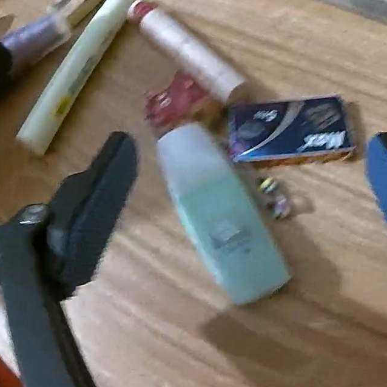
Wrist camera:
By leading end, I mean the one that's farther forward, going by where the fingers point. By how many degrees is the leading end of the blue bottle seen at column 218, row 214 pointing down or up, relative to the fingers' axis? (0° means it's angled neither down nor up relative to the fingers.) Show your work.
Ends: upper column 177, row 128; lower column 263, row 297
Axis, lower to upper (right, down, forward): [-0.38, -0.85, 0.38]
Fingers: [0.13, -0.61, 0.78]
Result: up by 31°
